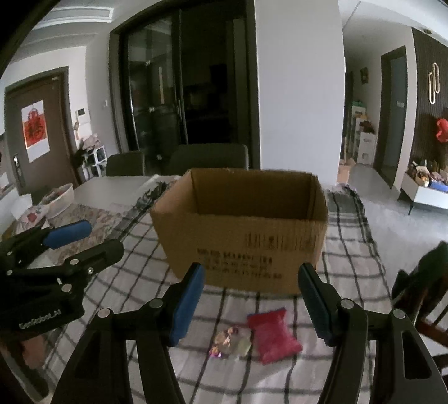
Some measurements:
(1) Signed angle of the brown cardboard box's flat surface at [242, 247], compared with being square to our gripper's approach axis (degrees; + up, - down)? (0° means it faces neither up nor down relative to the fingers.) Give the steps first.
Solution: Normal (right, down, forward): x=-0.29, y=0.52, z=-0.80
Fingers: x=0.14, y=-0.20, z=0.97
Result: -21
